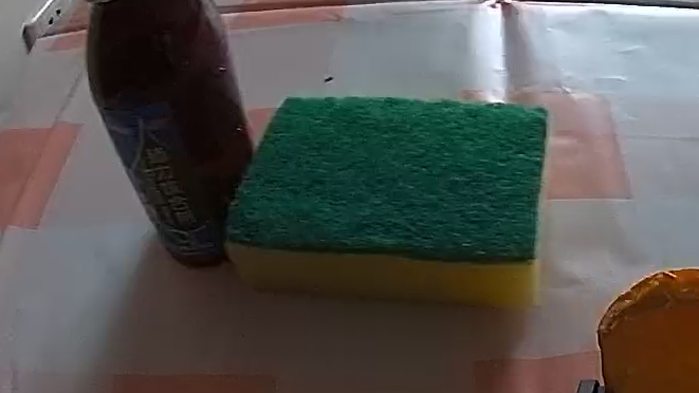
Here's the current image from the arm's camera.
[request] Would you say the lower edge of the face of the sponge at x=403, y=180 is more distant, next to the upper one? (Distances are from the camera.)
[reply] No
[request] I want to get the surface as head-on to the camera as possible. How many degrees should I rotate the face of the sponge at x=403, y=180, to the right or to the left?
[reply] Turn it right by 11°
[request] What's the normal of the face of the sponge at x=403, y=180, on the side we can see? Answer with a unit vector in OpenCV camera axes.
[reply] (-0.20, -0.67, -0.71)
